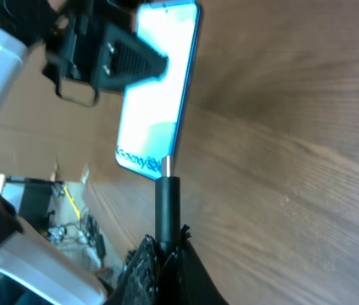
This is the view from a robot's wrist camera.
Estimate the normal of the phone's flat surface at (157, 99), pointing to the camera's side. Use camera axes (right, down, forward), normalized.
x=-0.64, y=-0.01, z=-0.77
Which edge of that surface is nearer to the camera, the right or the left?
right
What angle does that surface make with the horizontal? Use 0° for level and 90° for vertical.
13 degrees
